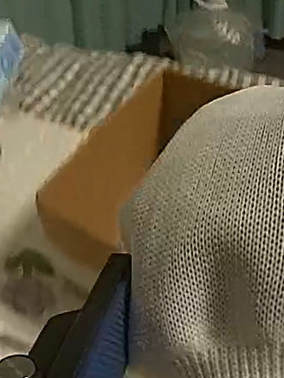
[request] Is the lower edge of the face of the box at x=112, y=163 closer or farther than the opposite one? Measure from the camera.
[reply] farther
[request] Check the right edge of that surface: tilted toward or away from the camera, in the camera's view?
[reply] away
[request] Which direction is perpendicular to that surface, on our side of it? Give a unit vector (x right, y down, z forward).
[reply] x=0.85, y=0.32, z=-0.42
